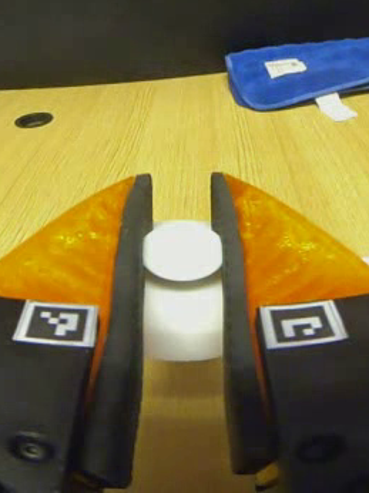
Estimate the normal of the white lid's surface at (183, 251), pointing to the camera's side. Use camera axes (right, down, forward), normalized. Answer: (-0.07, -0.63, -0.78)
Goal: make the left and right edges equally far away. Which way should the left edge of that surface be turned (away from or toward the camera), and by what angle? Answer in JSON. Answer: {"turn": "toward", "degrees": 5}
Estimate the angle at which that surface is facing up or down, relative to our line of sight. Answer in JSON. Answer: {"direction": "up", "degrees": 38}
